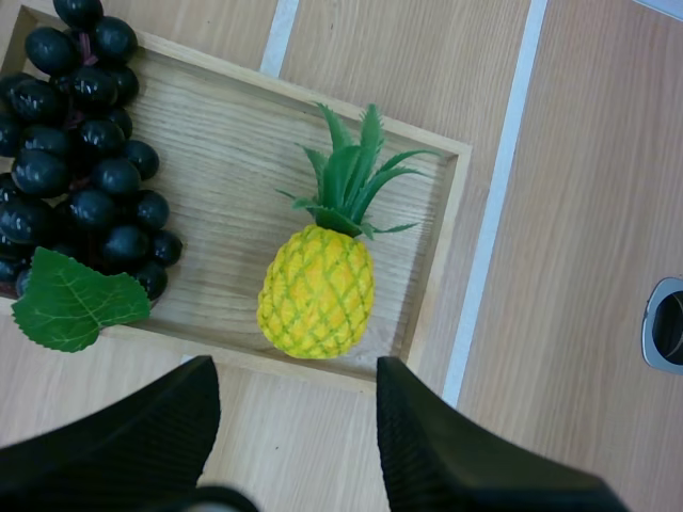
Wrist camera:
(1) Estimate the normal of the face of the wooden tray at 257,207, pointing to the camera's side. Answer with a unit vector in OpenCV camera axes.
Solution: (0.17, -0.01, -0.98)
